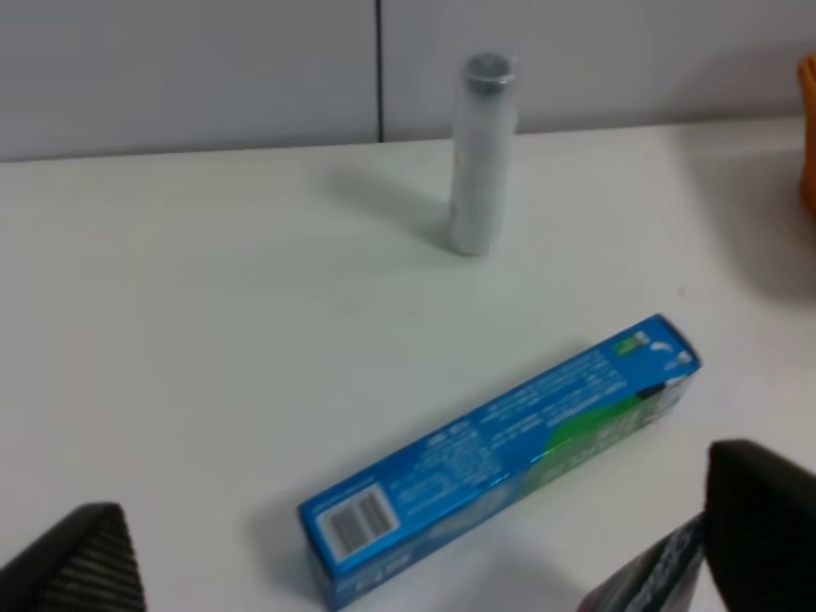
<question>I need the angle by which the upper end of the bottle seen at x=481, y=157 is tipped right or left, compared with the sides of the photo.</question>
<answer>right by 5 degrees</answer>
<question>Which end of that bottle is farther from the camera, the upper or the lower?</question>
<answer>lower</answer>
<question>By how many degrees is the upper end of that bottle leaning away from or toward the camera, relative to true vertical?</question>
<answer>away by 1 degree</answer>
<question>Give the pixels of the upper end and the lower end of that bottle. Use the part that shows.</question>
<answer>x=491, y=53 and x=472, y=255</answer>
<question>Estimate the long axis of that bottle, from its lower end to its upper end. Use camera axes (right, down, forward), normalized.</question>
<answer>[-0.01, -0.63, -0.78]</answer>
